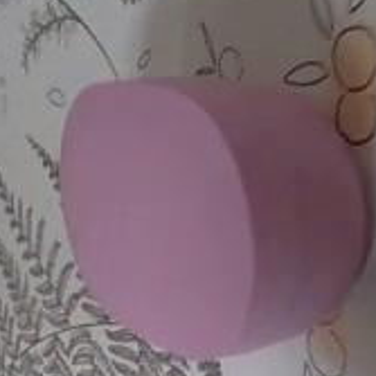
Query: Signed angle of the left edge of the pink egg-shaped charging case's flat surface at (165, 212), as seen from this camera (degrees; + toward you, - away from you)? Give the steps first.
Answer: Normal (right, down, forward): [-0.84, 0.12, -0.53]
Result: -59
